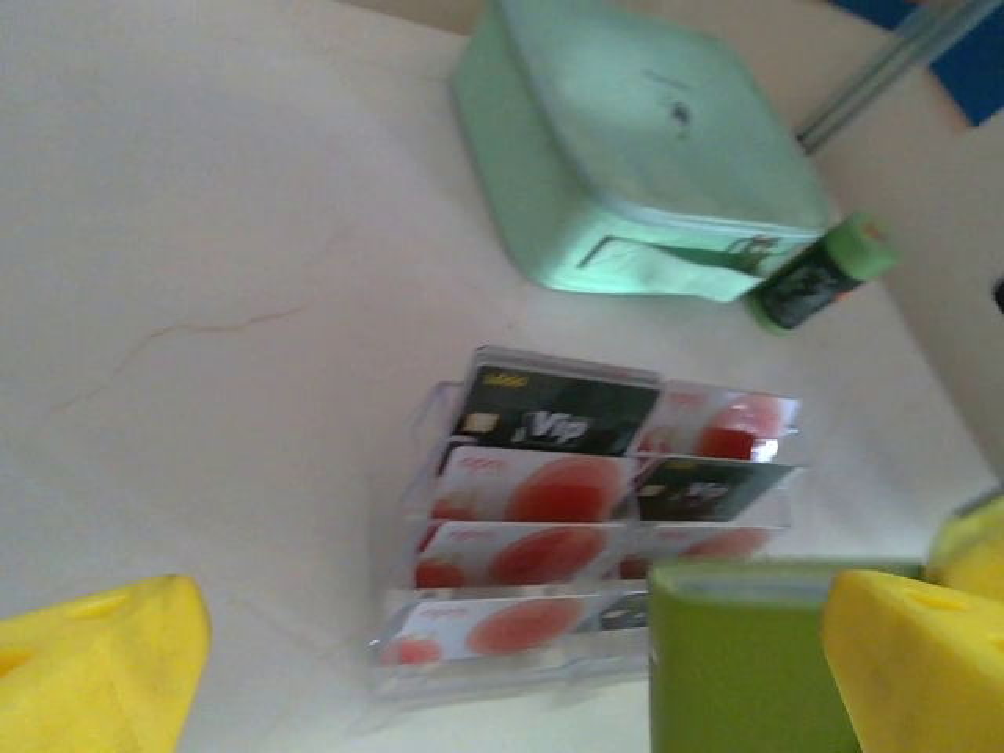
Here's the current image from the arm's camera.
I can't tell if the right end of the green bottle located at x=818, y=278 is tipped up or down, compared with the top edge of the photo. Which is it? Up
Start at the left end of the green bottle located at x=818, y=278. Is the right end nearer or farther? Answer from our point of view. Nearer
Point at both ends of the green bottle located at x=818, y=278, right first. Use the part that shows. x=886, y=232 and x=757, y=320
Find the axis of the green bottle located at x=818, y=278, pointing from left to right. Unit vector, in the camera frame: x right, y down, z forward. x=0.48, y=-0.47, z=-0.74
